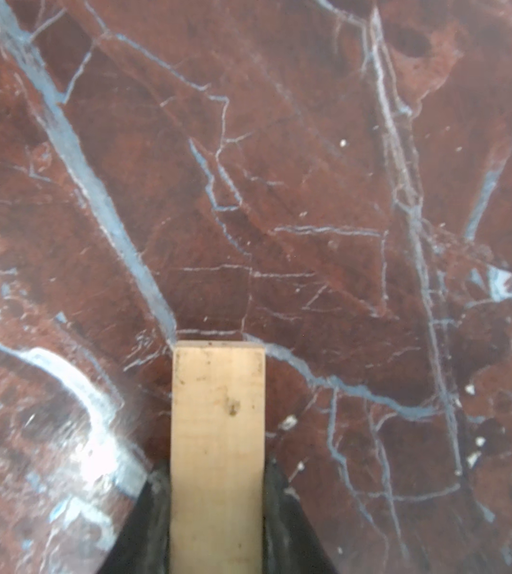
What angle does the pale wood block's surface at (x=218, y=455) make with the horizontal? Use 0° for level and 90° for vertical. 5 degrees.
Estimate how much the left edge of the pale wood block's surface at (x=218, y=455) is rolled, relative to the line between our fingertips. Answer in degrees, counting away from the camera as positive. -2
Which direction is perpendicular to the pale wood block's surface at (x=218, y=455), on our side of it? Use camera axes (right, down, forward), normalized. [0.19, -0.11, -0.98]
